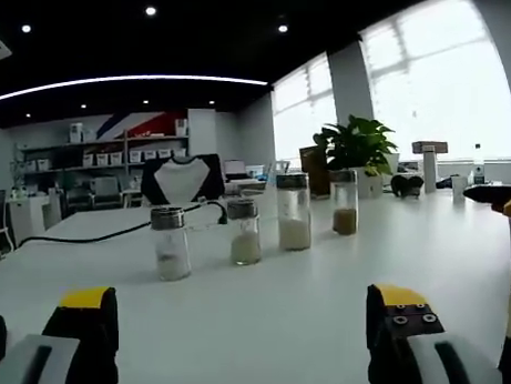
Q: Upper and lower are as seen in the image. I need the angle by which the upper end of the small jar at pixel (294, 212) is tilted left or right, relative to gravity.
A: 0 deg.
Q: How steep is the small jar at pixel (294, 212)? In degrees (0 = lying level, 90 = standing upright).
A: 90 deg.
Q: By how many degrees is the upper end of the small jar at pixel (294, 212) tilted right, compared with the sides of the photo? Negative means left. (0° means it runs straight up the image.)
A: -1
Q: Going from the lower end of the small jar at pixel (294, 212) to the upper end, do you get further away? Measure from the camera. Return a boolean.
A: False
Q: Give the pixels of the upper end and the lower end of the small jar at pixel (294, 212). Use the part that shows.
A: (293, 173) and (294, 250)
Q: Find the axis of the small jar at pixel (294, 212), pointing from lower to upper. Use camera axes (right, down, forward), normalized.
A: [-0.05, -1.00, -0.09]
